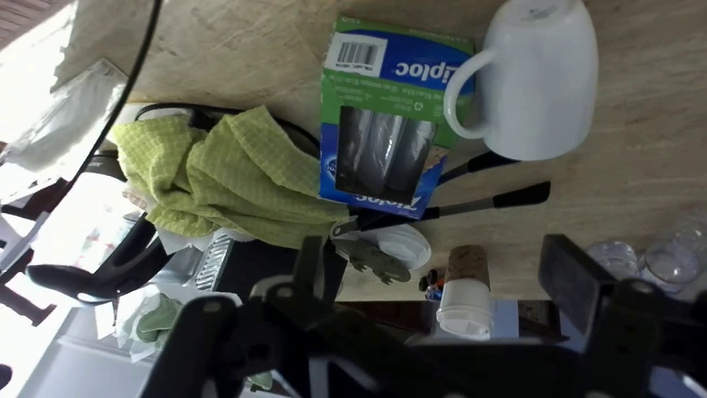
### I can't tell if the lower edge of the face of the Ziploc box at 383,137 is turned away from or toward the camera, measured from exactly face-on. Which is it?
away from the camera

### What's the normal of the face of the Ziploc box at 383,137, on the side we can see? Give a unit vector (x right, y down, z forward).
x=-0.20, y=0.80, z=-0.57

